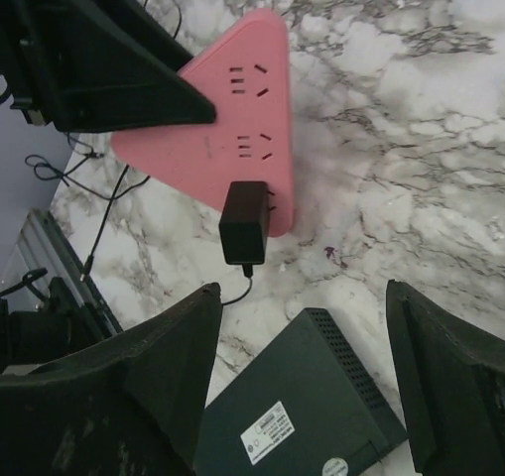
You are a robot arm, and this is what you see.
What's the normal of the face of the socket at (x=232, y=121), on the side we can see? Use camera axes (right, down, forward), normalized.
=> (-0.10, 0.60, -0.79)
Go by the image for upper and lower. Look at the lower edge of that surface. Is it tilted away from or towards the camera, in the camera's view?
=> Away
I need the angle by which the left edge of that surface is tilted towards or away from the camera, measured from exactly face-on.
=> Away by 9 deg
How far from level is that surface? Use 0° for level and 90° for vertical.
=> 60 deg
